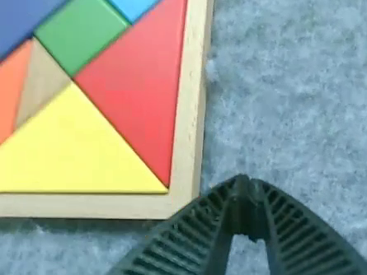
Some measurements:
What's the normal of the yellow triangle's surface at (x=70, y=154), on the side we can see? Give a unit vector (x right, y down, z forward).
x=-0.37, y=-0.22, z=-0.90
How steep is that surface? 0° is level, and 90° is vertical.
1°
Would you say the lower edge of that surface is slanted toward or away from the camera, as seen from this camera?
toward
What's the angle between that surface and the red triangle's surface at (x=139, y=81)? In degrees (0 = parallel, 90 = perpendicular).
2°
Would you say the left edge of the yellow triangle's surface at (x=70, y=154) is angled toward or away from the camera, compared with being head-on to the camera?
away
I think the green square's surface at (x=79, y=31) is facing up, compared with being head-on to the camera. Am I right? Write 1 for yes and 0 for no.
1
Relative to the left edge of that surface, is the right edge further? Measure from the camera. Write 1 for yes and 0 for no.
0
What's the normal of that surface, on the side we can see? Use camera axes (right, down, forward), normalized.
x=-0.36, y=-0.25, z=-0.90
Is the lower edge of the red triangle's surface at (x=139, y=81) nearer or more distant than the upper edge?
nearer
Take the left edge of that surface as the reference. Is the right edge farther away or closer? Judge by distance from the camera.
closer
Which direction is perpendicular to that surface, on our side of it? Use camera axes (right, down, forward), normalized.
x=-0.34, y=-0.23, z=-0.91
